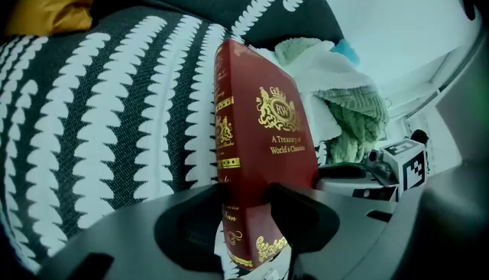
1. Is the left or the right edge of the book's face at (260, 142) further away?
right
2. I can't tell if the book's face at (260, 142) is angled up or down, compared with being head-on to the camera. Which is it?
up
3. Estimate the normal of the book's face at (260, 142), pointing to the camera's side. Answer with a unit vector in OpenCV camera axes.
(0.60, -0.20, -0.78)
